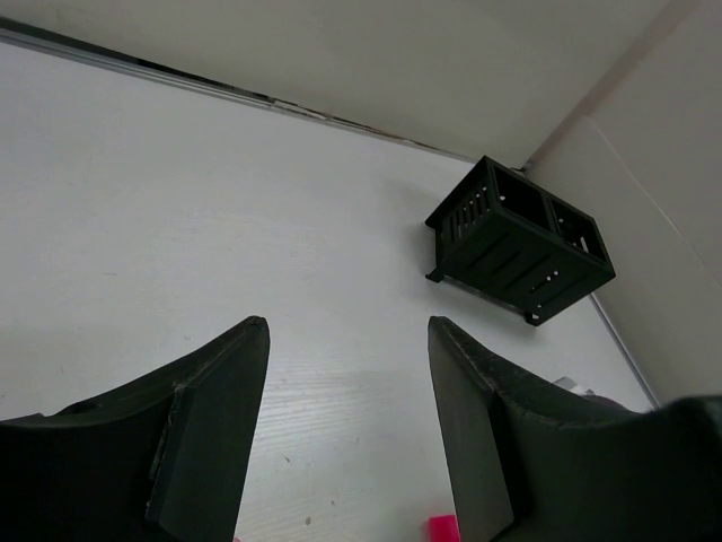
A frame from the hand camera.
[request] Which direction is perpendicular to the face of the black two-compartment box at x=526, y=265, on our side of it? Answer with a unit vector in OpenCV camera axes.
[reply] [-0.12, 0.75, -0.65]
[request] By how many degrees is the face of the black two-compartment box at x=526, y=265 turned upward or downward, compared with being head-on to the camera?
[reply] Down by 49°.
